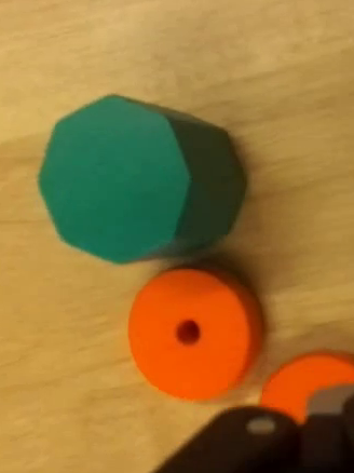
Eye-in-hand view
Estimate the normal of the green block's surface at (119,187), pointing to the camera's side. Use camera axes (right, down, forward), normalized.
(-0.41, 0.09, -0.91)

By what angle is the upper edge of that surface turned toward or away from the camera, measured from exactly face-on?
Toward by 2°

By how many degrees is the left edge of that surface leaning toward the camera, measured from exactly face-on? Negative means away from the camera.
-28

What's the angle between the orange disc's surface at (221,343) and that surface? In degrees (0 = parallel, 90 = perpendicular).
2°

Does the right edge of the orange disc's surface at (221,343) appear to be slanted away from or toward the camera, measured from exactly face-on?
Toward

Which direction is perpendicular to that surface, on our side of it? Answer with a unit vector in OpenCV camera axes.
(-0.41, 0.05, -0.91)

